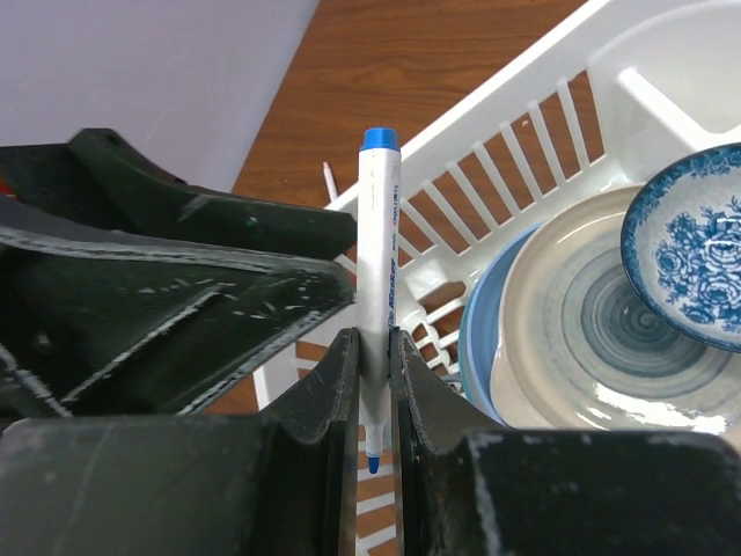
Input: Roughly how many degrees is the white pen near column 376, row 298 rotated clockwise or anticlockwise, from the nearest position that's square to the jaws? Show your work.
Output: Ends: upper column 379, row 127; lower column 374, row 473
Axis, lower to upper (right, down, forward): x=0.01, y=-0.99, z=-0.12
Fingers: x=0.01, y=-0.76, z=0.65
Result: 1 deg clockwise
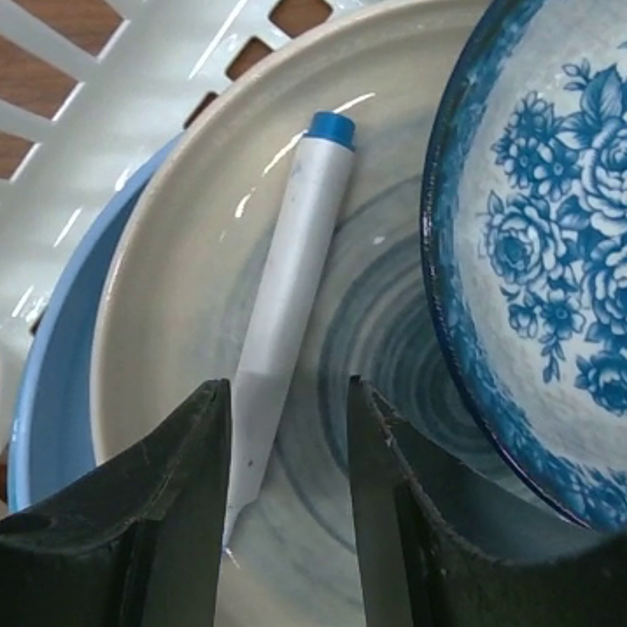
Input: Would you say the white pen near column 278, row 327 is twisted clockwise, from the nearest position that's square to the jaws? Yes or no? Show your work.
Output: Ends: upper column 330, row 112; lower column 226, row 546
Axis, lower to upper (right, down, forward): x=0.24, y=-0.96, z=-0.13
Fingers: x=-0.02, y=-0.77, z=0.64
Result: yes
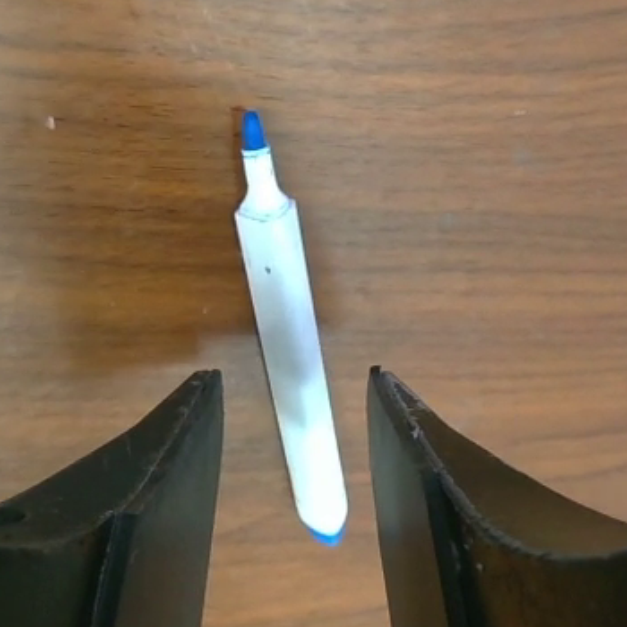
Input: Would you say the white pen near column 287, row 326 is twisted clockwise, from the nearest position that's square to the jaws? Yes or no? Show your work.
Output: Ends: upper column 245, row 112; lower column 330, row 544
Axis, lower to upper (right, down, forward): x=-0.14, y=-0.84, z=-0.52
Fingers: x=-0.01, y=-0.78, z=0.62
Result: no
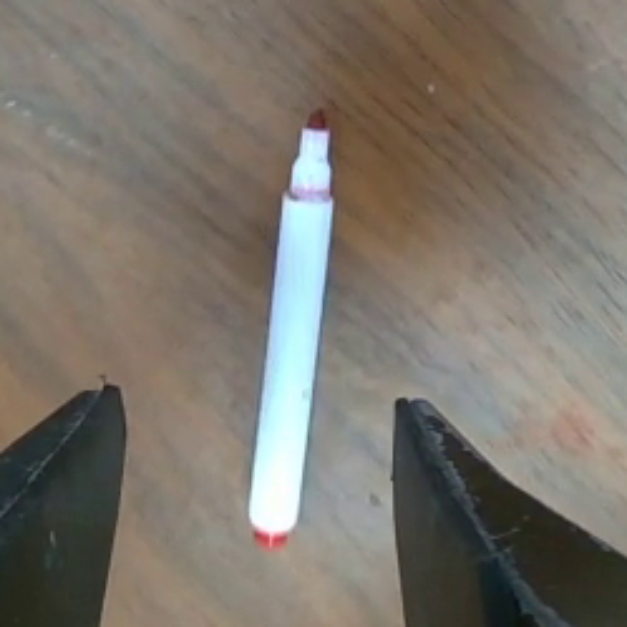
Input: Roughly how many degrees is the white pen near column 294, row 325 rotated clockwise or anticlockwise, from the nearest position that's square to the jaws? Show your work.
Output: Ends: upper column 318, row 111; lower column 269, row 545
Axis, lower to upper (right, down, forward): x=0.11, y=-0.94, z=-0.31
Fingers: x=-0.01, y=-0.78, z=0.62
Result: 7 deg clockwise
